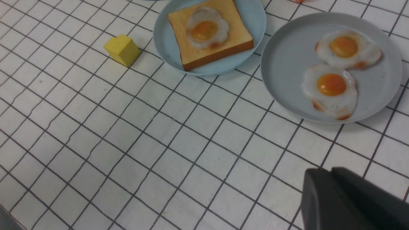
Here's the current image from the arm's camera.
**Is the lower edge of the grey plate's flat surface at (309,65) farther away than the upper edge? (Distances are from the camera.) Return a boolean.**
false

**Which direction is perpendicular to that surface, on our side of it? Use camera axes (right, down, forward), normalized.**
(-0.24, -0.44, -0.86)

